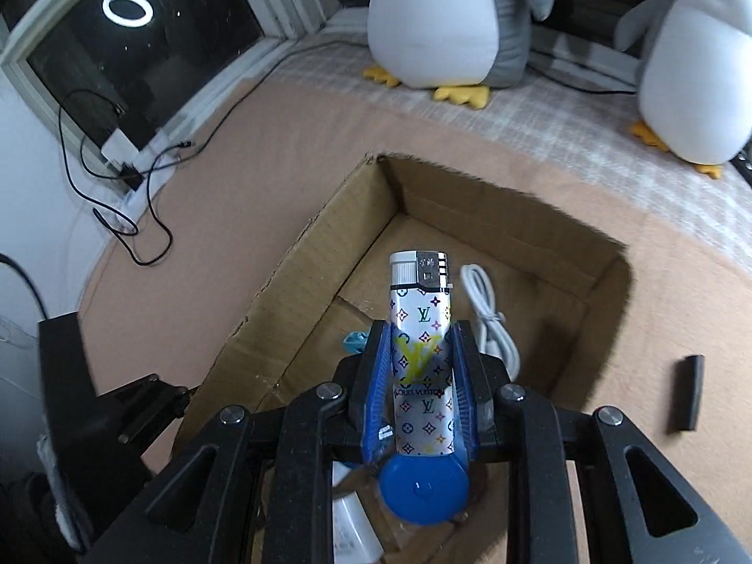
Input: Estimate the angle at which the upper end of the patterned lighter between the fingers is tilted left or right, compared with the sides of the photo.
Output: Left by 2 degrees.
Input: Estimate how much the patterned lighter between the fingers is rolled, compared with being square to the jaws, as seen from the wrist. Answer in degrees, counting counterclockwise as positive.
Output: 3
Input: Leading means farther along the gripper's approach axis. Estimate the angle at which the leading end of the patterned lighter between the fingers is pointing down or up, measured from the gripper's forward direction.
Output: Up by 57 degrees.
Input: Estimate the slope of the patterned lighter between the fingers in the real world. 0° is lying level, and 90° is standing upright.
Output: 9 degrees.
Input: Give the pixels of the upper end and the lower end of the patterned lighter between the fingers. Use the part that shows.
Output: (420, 250) and (428, 456)
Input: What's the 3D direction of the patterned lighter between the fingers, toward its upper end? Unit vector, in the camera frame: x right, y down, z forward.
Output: [0.00, -0.98, 0.21]
